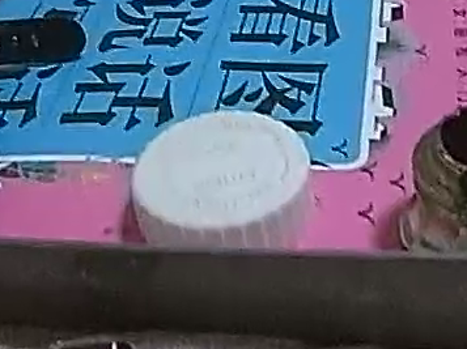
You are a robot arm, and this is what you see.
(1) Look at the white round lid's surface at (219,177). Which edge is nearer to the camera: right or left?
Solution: Right.
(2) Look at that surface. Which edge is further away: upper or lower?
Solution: Upper.
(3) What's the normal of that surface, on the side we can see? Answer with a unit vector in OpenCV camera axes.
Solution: (-0.12, -0.73, -0.68)
